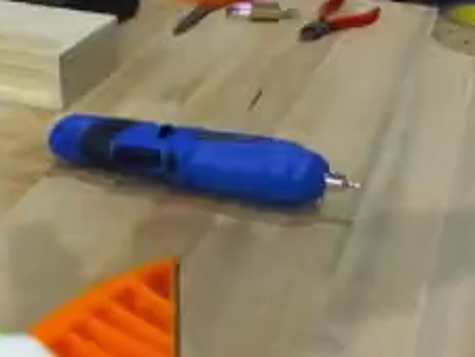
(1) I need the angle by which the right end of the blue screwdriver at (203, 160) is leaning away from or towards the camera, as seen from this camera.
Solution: 20 degrees towards the camera
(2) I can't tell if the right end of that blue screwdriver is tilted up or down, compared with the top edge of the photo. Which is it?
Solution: down
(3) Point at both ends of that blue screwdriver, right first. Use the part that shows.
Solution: (357, 187) and (51, 133)
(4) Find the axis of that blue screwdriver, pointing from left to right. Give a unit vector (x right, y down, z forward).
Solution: [0.94, 0.17, -0.28]
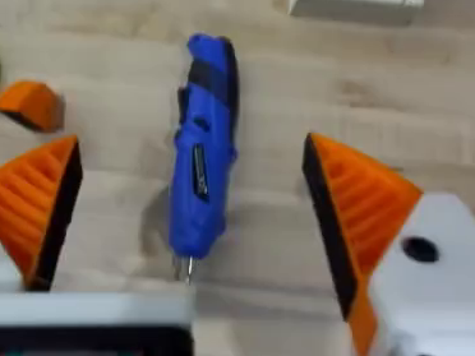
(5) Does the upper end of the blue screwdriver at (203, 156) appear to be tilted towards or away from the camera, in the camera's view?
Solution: away from the camera
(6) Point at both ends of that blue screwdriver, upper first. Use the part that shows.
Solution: (215, 35) and (191, 281)
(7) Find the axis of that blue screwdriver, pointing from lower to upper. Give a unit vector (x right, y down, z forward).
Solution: [0.08, -0.98, 0.18]
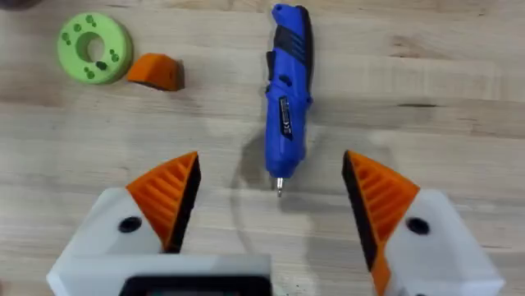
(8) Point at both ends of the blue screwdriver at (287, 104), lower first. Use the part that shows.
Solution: (279, 196) and (296, 5)
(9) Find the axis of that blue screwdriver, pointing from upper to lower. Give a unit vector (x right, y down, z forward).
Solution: [-0.08, 1.00, 0.03]
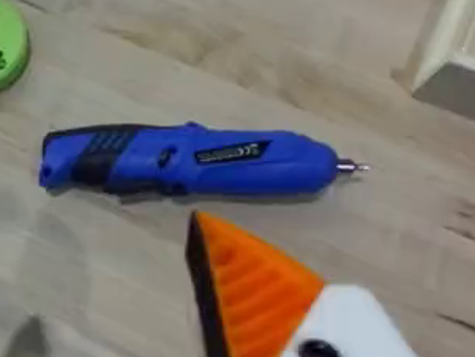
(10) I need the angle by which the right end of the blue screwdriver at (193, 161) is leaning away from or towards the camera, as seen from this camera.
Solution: 6 degrees away from the camera
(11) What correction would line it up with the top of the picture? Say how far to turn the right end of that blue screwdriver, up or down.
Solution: turn it 3 degrees up
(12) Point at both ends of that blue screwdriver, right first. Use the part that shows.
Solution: (368, 171) and (41, 153)
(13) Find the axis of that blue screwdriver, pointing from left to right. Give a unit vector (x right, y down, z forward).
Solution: [0.98, 0.07, 0.18]
